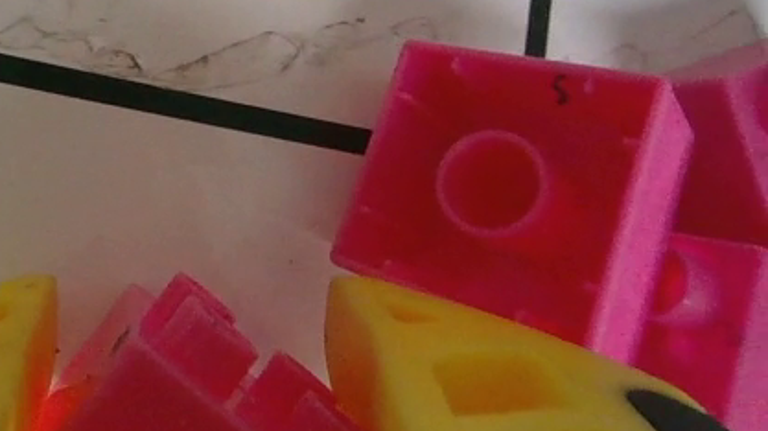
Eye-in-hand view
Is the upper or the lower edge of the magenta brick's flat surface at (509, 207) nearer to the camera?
lower
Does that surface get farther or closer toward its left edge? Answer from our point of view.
farther
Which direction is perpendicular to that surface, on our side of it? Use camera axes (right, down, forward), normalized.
[-0.50, -0.16, -0.85]
